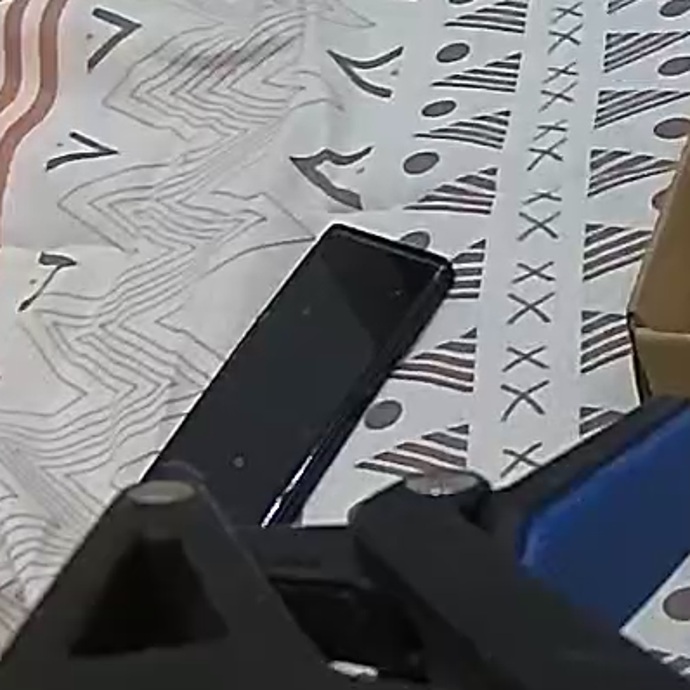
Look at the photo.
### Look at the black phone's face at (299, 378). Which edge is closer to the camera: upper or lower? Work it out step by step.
Normal (right, down, forward): [-0.36, -0.61, -0.70]
Result: Lower.

